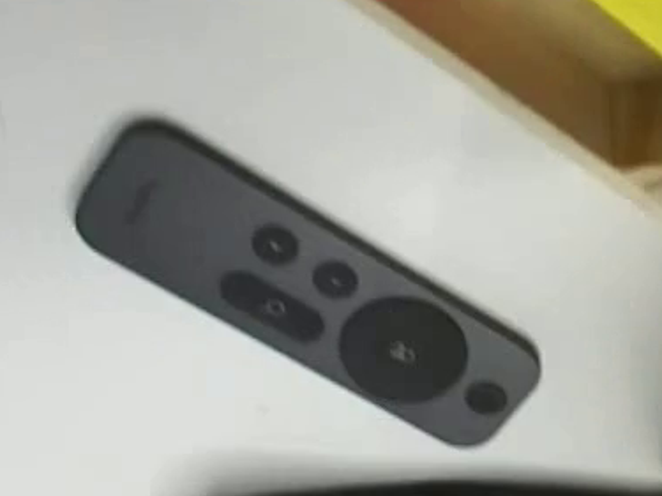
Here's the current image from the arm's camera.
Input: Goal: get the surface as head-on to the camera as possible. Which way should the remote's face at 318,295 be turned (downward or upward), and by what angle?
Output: Turn it 28 degrees up.
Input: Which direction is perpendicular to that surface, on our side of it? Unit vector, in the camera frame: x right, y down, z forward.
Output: [-0.16, 0.44, -0.88]
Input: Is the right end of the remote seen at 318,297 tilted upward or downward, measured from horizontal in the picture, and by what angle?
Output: 31 degrees down.
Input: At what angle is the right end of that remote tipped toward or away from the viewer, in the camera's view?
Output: 7 degrees away.
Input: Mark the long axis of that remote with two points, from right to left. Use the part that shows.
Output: 516,414 and 98,166
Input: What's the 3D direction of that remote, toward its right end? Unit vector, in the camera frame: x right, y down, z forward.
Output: [0.84, 0.54, 0.11]
